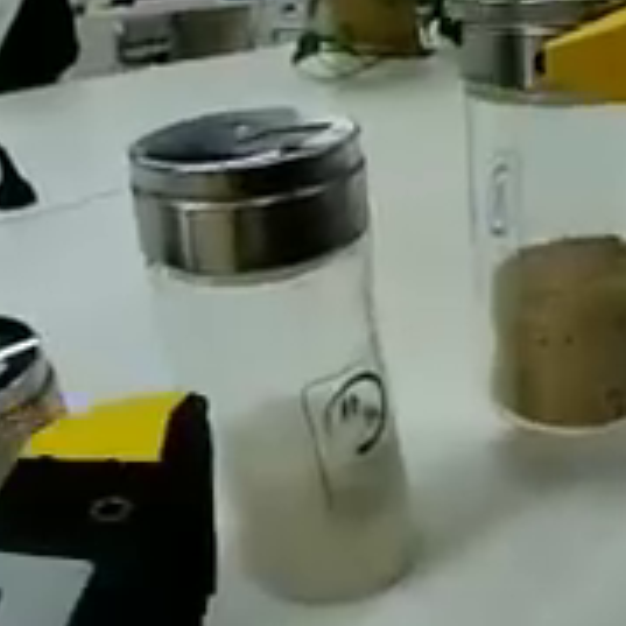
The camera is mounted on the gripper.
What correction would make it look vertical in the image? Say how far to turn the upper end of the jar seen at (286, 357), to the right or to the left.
Turn it 13 degrees to the right

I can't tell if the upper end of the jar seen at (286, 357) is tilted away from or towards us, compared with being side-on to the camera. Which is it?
Towards us

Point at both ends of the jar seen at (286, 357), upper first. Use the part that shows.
(242, 110) and (355, 597)

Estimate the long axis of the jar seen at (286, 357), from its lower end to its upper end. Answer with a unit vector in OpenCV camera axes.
x=-0.15, y=-0.89, z=-0.43

